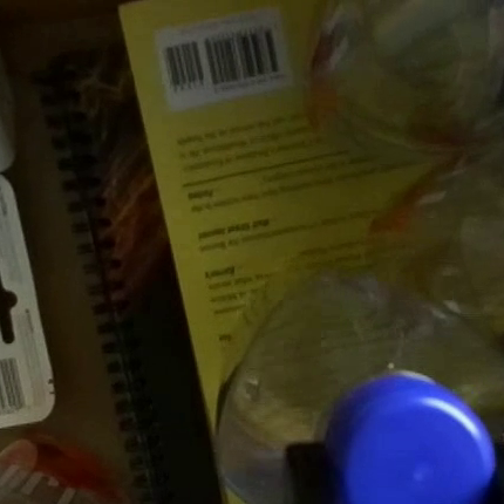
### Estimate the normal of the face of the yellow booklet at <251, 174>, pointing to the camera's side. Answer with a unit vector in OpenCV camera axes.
(0.04, 0.00, -1.00)

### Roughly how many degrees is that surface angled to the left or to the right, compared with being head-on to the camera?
To the right by 2 deg.

